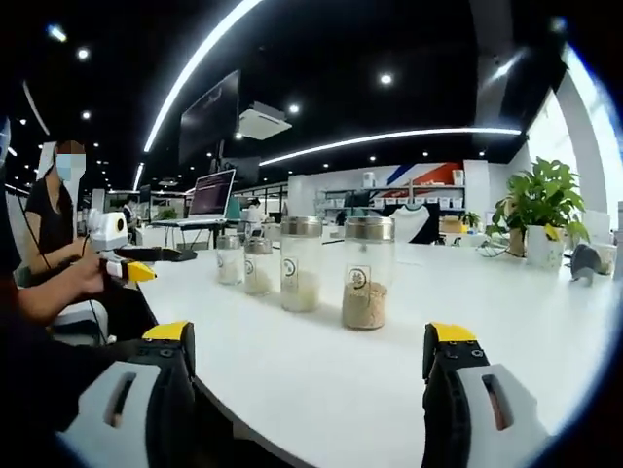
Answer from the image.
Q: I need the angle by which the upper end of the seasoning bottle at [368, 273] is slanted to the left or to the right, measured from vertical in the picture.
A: 5 deg right
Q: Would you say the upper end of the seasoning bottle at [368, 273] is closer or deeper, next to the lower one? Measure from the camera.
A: Closer
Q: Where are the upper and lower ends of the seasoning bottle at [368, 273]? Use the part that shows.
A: [371, 217] and [362, 328]
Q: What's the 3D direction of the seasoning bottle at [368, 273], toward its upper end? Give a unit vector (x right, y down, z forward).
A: (0.02, -1.00, -0.08)
